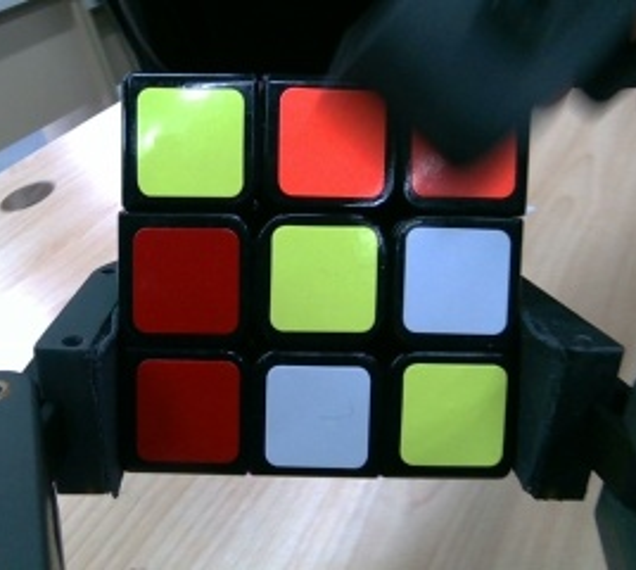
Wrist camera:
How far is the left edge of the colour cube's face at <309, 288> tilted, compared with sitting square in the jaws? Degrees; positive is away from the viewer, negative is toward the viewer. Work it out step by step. Normal (right, down, forward): [0.10, 0.07, -0.99]
Line between the fingertips: [0.99, 0.00, 0.14]
Result: 2
